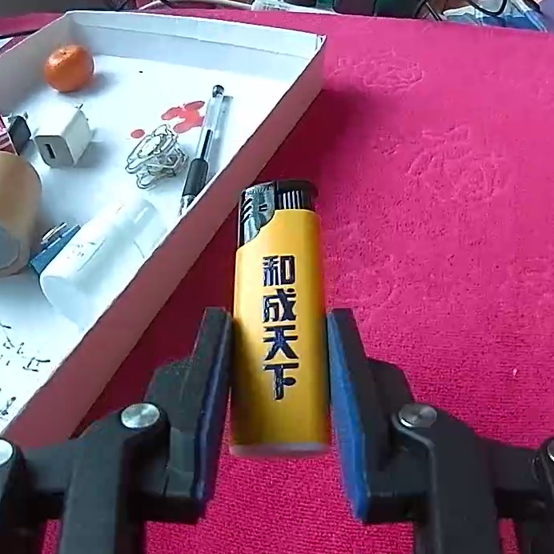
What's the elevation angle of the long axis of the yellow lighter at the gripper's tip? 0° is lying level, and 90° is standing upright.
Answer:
10°.
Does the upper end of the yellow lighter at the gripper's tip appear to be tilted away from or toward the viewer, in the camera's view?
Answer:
Away.
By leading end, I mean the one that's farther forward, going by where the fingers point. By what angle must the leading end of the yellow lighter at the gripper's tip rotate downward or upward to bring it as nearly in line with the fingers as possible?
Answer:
Turn it 39° down.
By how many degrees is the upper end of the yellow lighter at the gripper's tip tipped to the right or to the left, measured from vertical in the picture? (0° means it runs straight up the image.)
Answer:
0°.
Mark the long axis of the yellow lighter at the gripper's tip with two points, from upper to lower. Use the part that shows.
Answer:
(280, 180) and (281, 456)
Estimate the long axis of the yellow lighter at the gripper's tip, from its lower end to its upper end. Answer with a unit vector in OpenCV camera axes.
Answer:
x=0.00, y=-0.89, z=0.45
